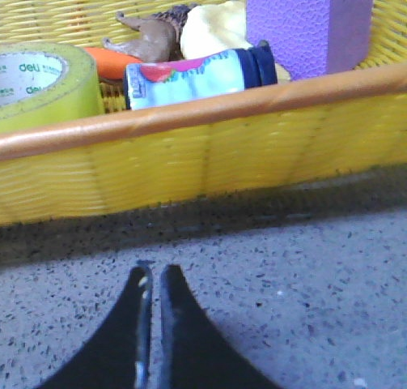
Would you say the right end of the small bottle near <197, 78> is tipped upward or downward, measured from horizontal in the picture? Up
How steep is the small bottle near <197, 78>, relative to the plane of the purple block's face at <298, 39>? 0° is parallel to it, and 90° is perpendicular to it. 49°
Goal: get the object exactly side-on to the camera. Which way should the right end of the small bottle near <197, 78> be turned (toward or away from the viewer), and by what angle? Turn it 6° toward the viewer
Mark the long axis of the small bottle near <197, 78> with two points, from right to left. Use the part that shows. <275, 62> and <124, 92>
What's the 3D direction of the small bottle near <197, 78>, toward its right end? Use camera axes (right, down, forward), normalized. (0.98, -0.17, 0.07)
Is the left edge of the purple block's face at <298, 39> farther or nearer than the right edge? Farther
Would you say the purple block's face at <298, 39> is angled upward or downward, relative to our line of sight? Down
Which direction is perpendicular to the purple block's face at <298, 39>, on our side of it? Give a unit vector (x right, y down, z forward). (-0.64, 0.51, -0.58)
